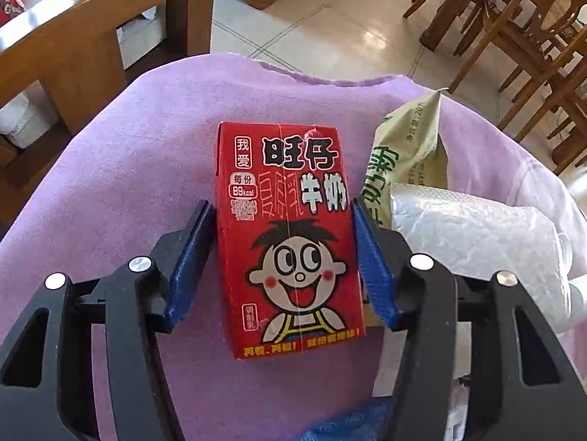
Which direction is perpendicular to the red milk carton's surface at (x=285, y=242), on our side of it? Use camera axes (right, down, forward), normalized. x=0.24, y=-0.16, z=-0.96
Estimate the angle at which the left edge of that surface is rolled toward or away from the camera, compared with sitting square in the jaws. toward by 11 deg
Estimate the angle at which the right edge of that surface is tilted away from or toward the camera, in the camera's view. away by 12 deg
